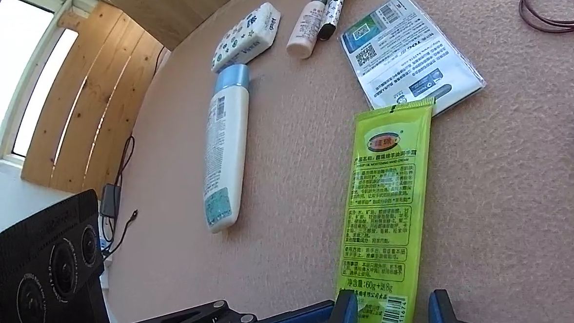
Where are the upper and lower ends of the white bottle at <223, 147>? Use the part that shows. <234, 63> and <221, 232>
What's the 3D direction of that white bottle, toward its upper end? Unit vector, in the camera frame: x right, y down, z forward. x=-0.04, y=-0.90, z=0.42
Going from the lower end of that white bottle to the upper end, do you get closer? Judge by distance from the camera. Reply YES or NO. NO
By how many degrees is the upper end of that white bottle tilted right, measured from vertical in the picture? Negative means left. 4
